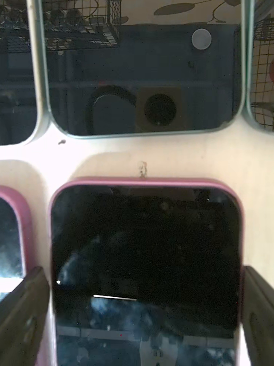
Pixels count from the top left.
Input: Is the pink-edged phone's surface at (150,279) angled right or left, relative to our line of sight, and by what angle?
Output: 2° left.
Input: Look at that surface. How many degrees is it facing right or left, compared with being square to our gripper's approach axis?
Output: 4° left.
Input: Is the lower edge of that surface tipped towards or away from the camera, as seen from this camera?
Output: Away.
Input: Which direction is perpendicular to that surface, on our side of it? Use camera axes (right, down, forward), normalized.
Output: x=-0.08, y=0.26, z=-0.96
